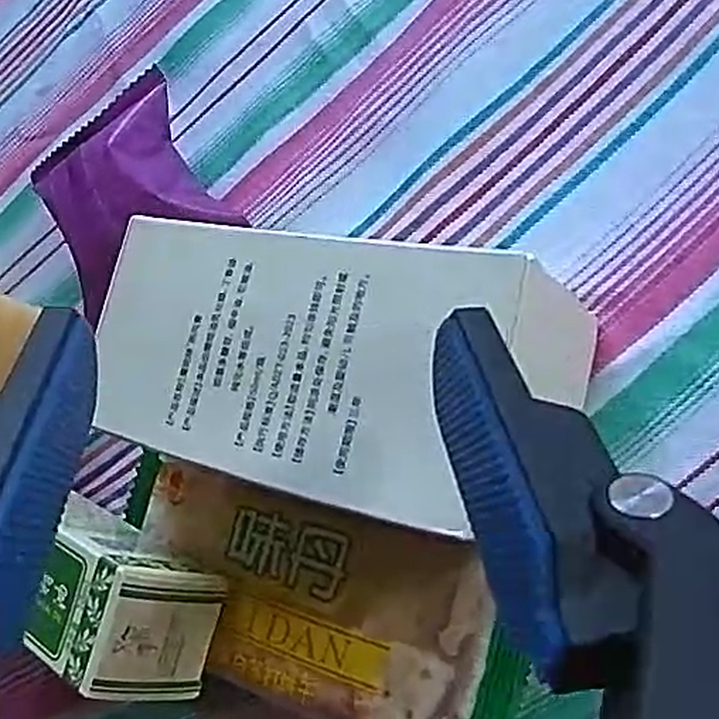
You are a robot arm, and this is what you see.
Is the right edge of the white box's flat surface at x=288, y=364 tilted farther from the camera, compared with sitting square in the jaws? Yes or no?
no
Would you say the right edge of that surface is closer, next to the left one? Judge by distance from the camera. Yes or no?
yes
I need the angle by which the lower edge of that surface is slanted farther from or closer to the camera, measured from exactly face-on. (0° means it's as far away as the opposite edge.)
12° closer
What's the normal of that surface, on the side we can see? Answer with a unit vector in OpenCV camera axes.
[-0.47, -0.18, -0.86]
